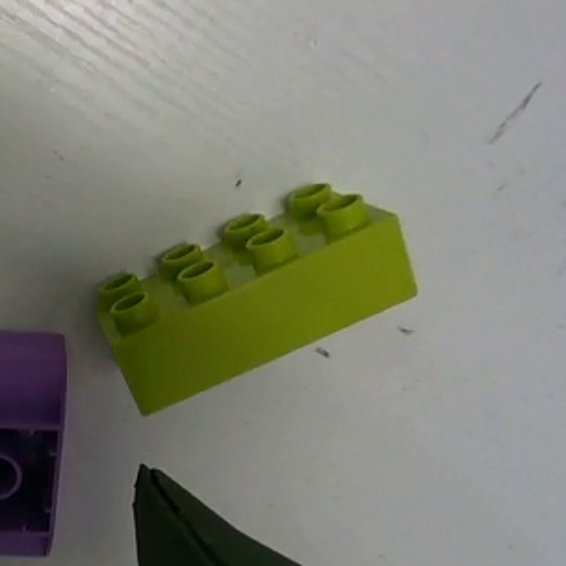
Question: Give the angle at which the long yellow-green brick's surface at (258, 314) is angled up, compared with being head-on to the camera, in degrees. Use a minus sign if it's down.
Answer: -17

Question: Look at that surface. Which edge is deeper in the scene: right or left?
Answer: right

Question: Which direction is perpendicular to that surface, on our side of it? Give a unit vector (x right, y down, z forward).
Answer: (0.34, 0.24, -0.91)

